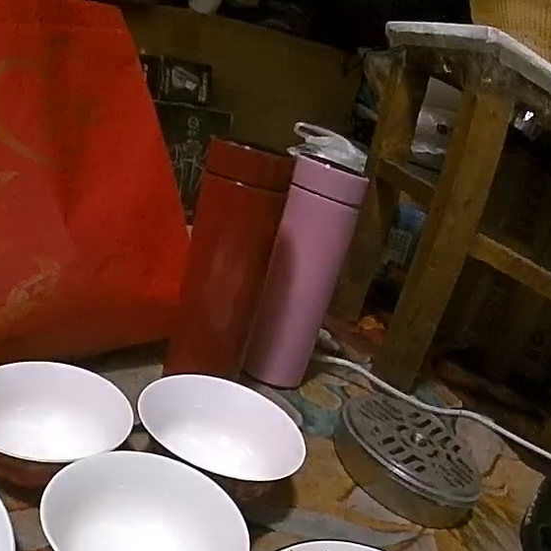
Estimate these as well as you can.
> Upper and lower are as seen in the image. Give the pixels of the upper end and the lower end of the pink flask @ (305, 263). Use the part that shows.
(339, 143) and (265, 384)
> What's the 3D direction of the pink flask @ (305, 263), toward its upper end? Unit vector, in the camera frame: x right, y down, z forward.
[0.30, -0.92, -0.27]
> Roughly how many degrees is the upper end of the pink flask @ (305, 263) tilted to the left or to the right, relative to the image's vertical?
Right by 17 degrees.
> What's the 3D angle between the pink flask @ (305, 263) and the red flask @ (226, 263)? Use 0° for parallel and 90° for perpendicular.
3 degrees.
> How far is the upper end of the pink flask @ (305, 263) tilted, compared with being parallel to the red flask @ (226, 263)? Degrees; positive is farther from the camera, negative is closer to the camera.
3
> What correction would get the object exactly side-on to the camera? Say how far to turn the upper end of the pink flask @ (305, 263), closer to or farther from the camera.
Turn it farther from the camera by 14 degrees.
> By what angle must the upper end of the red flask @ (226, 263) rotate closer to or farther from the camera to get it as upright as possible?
Turn it farther from the camera by 1 degree.
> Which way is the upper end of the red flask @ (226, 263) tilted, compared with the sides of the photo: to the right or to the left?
Right.
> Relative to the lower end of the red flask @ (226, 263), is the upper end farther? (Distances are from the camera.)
No.
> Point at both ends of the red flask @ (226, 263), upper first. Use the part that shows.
(252, 145) and (196, 383)
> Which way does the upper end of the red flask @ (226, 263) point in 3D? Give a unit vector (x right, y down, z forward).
[0.29, -0.91, -0.31]
